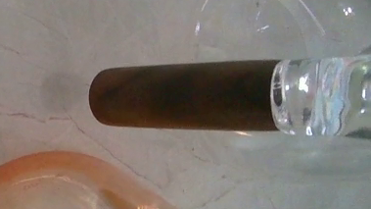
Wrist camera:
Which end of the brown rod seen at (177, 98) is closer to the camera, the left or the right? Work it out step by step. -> Ends: right (277, 98); left (89, 98)
Axis, left to right (right, down, forward): x=0.92, y=0.01, z=-0.40
Result: right
